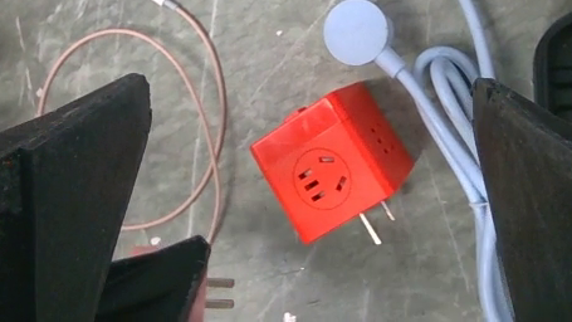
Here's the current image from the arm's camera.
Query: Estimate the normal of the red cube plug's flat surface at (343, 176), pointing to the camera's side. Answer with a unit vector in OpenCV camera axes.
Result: [-0.39, 0.23, -0.89]
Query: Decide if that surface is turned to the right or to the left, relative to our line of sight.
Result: To the left.
